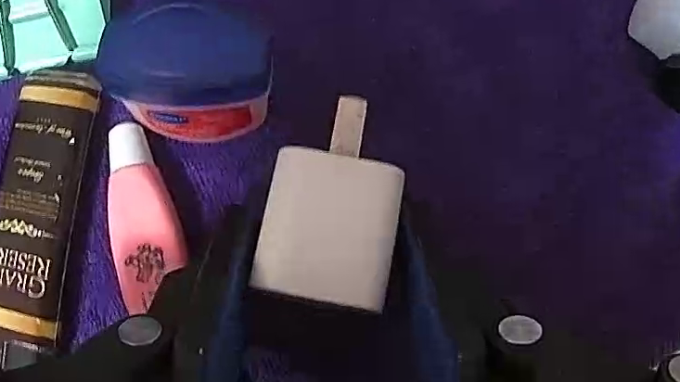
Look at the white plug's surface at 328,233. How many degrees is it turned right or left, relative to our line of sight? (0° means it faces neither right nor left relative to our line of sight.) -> 1 degree right
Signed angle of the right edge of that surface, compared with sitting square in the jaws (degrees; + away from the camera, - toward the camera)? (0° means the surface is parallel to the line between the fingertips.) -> 0
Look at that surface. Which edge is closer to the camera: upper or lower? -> The lower edge
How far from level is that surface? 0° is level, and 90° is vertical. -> 2 degrees
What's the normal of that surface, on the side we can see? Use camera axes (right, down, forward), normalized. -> [0.03, -0.24, -0.97]
